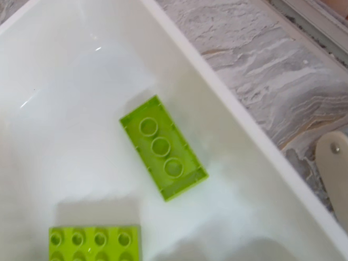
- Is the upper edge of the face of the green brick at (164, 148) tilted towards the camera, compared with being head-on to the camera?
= No.
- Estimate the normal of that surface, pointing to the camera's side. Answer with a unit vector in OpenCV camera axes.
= (-0.05, -0.20, -0.98)
